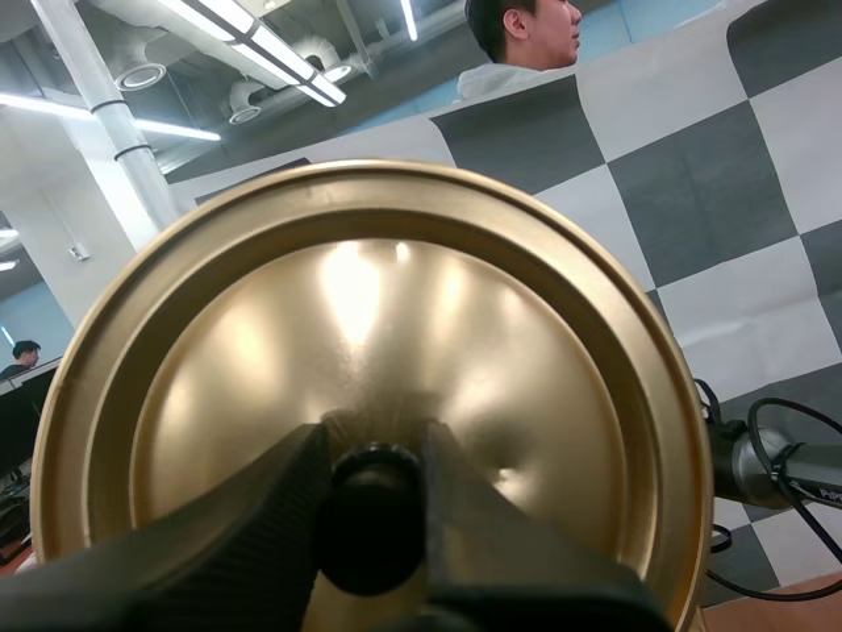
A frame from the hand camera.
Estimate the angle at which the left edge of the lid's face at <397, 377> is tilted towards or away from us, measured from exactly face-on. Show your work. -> Normal (right, down, forward): [-0.01, -0.07, -1.00]
Result: 3 deg away
